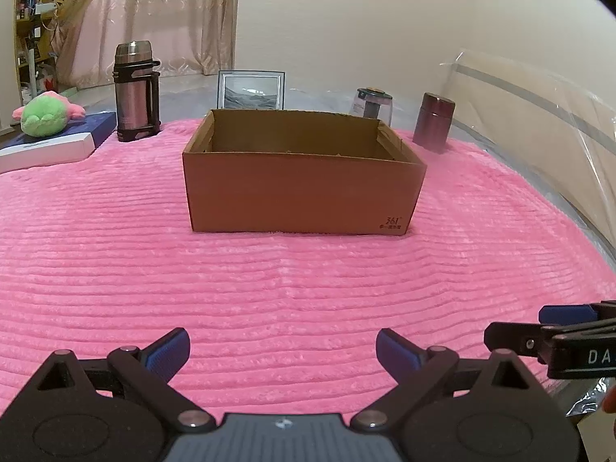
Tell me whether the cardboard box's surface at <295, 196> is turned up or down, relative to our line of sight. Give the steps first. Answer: Normal (right, down, forward): (0.11, 0.62, -0.78)
Result: down
